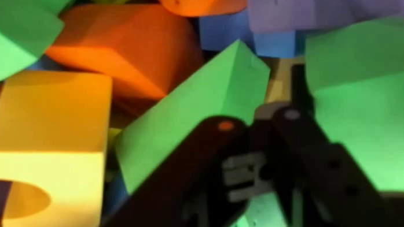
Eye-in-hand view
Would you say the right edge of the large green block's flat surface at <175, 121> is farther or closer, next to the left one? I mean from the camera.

Closer.

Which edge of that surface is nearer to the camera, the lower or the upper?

The lower edge.

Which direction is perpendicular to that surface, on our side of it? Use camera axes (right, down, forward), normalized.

(-0.60, -0.35, -0.72)

